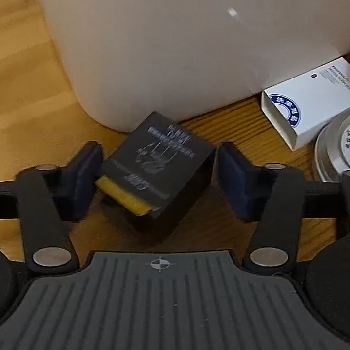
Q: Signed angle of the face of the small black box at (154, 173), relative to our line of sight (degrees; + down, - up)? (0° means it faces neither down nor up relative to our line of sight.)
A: -24
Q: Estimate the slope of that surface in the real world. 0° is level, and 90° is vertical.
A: 5 degrees.
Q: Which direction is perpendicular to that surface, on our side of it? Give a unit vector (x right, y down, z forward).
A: [0.05, -0.40, -0.91]
